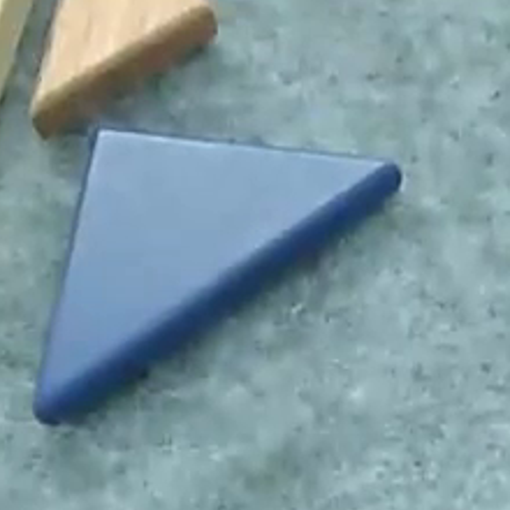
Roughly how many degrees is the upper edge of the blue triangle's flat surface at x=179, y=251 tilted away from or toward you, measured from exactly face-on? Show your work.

Normal (right, down, forward): x=-0.14, y=-0.44, z=-0.89
Result: 26° away from me

